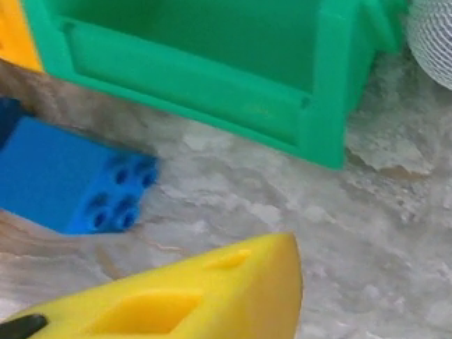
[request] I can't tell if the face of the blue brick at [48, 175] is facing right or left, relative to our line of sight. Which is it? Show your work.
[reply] Normal (right, down, forward): (-0.42, -0.11, -0.90)
Result: Left
